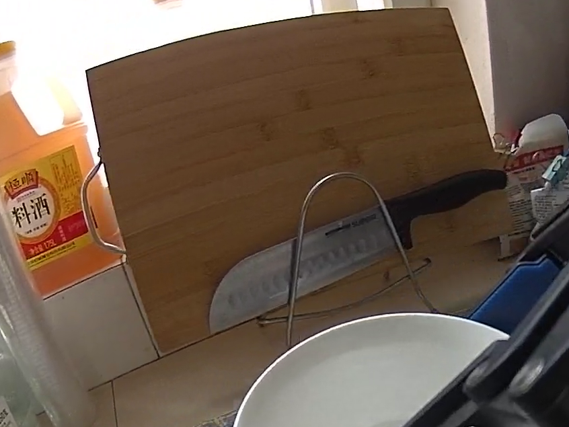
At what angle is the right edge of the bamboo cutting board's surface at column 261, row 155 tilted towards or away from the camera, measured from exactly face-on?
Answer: 10 degrees away.
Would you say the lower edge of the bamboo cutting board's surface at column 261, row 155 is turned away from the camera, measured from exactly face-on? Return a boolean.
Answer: False
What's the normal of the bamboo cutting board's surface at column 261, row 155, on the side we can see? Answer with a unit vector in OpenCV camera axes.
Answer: [0.21, -0.15, -0.97]
